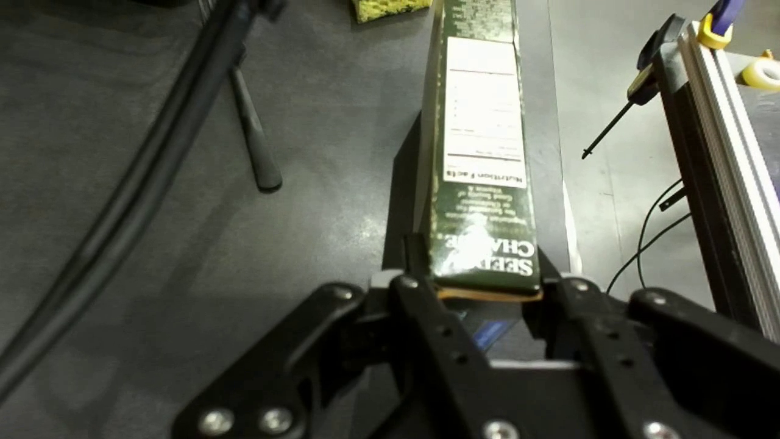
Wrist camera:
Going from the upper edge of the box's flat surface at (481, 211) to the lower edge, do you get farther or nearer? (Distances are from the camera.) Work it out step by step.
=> Normal (right, down, forward): (0.02, -0.55, -0.83)
Result: Nearer
